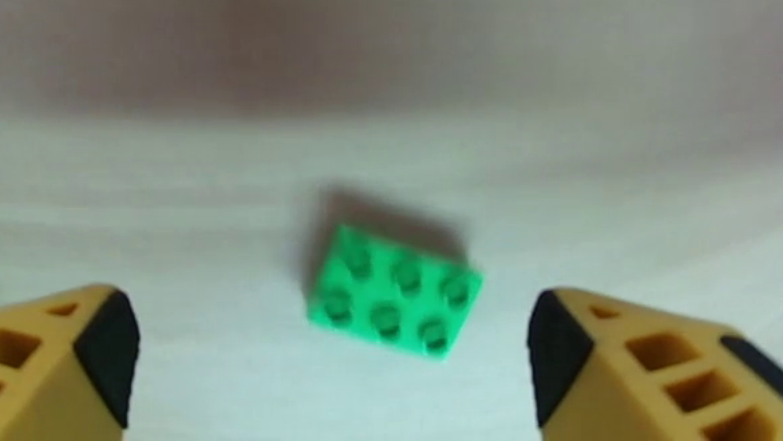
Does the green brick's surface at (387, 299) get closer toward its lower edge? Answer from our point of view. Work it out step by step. Normal (right, down, forward): (0.16, 0.22, -0.96)
Result: No
